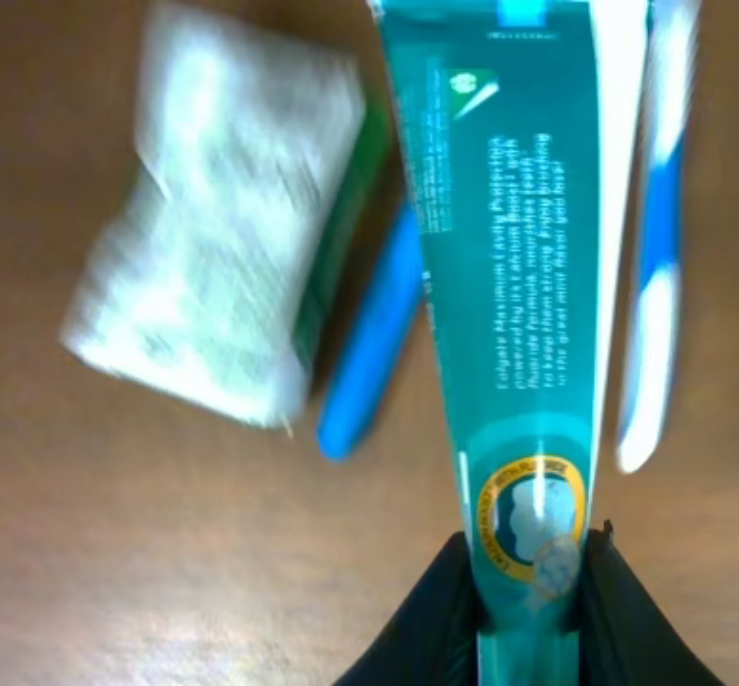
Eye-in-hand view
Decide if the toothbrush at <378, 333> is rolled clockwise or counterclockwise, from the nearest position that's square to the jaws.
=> CW
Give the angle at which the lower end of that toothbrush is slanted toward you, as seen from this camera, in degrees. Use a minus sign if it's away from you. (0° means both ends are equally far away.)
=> -9
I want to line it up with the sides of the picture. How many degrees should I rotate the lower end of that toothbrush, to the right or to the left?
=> turn it 20 degrees right
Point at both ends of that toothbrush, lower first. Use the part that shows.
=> <332, 460> and <422, 209>
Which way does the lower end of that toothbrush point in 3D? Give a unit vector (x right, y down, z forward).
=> [-0.32, 0.93, 0.16]
